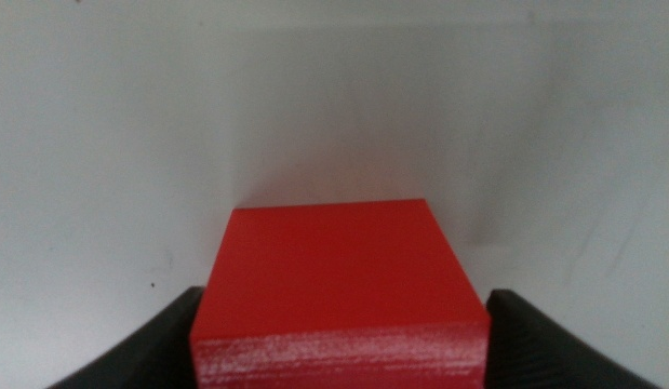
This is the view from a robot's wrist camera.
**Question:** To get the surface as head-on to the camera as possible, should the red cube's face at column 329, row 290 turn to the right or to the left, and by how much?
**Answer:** turn it 1 deg right

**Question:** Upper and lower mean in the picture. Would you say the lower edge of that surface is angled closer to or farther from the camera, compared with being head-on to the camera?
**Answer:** closer

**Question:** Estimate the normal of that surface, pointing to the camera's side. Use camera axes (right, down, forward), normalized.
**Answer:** x=-0.01, y=-0.89, z=-0.45

